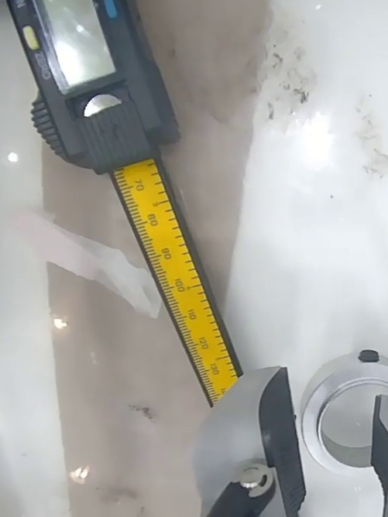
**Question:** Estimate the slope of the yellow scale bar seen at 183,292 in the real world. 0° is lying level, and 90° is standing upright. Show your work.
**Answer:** Ends: lower 227,398; upper 131,163
Axis, upper to lower (right, down, forward): (0.32, 0.95, 0.00)
Up: (-0.23, 0.07, -0.97)
Result: 0 degrees

